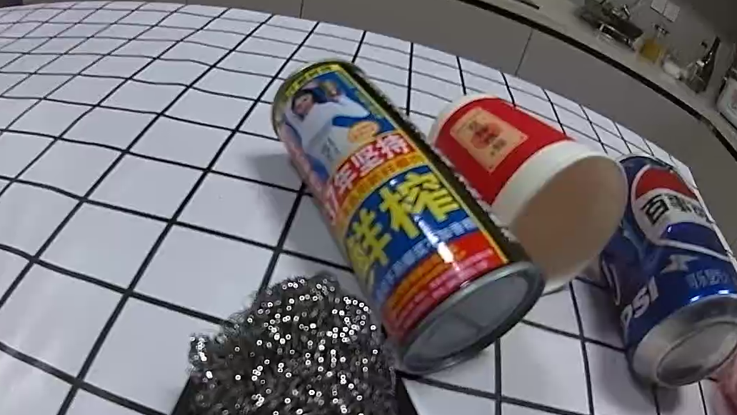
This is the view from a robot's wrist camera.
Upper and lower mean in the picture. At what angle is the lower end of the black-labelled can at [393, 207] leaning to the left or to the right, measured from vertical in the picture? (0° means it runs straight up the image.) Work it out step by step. Ends: lower [480, 349]; upper [296, 72]
Result: To the right by 34 degrees
